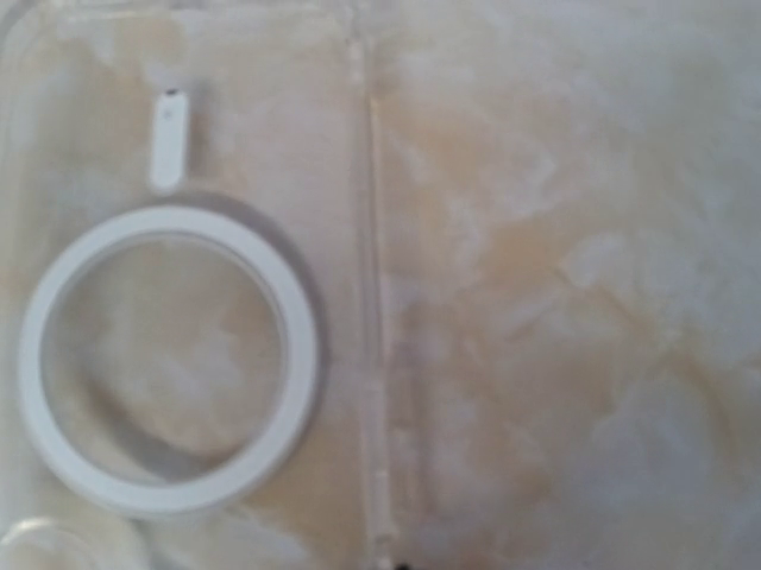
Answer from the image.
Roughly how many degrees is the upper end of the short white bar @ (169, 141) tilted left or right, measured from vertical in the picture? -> 3° right
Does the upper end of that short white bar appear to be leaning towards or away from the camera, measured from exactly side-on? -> away from the camera
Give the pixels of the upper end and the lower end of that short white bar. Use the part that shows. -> (173, 89) and (167, 194)
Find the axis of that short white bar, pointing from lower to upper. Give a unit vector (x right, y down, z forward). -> (-0.06, -0.98, 0.21)
